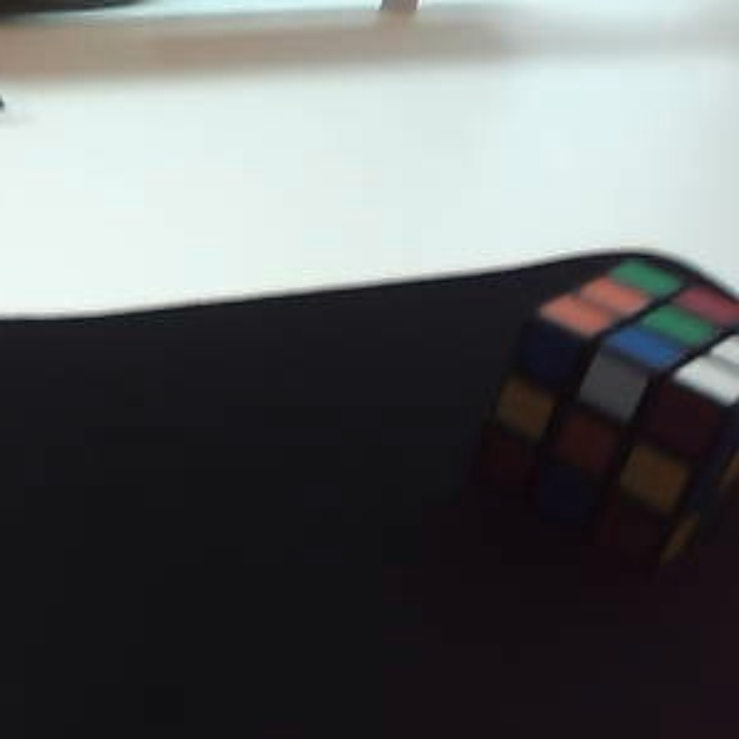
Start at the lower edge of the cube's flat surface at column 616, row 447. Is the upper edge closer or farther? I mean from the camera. closer
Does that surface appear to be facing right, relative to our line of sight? nope
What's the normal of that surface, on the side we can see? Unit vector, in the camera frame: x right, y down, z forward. [-0.55, 0.33, -0.77]
